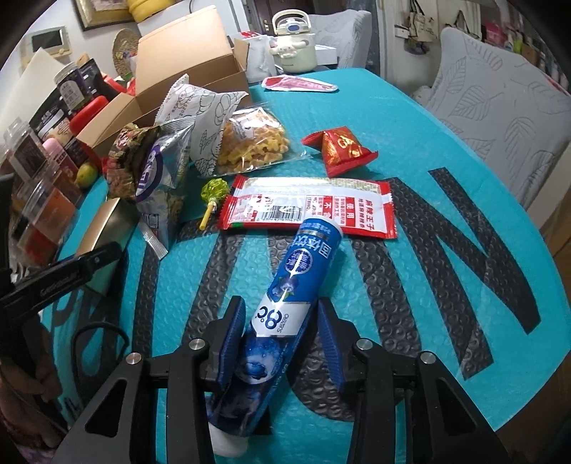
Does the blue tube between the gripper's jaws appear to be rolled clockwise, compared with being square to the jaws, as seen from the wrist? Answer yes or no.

Yes

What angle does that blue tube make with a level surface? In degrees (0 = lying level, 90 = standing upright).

3 degrees

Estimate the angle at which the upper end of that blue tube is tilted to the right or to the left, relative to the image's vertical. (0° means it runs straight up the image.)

To the right by 25 degrees

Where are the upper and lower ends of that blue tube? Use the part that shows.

column 324, row 216 and column 215, row 453

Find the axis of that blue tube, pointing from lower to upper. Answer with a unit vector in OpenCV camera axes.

x=0.38, y=-0.76, z=0.52

